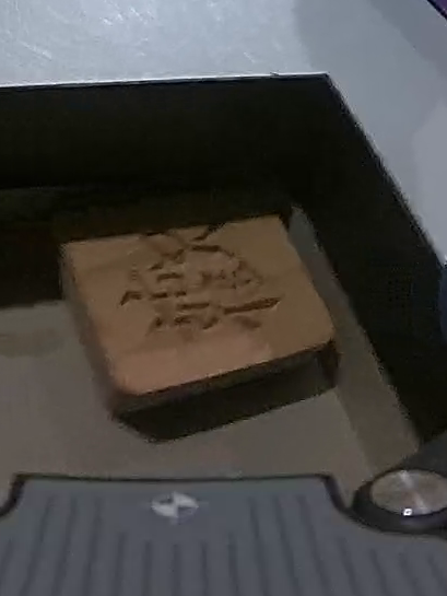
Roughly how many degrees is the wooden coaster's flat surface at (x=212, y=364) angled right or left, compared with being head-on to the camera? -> 23° right
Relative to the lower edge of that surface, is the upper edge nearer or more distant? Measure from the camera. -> more distant
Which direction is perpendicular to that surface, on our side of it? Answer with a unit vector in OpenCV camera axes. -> (0.36, -0.49, -0.80)
